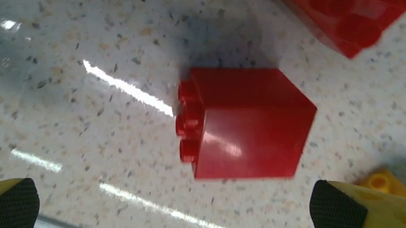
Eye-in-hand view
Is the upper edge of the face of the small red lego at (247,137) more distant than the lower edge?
no
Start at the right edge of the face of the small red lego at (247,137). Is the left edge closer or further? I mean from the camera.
closer
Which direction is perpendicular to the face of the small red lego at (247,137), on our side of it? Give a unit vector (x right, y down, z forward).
(0.18, 0.50, -0.84)
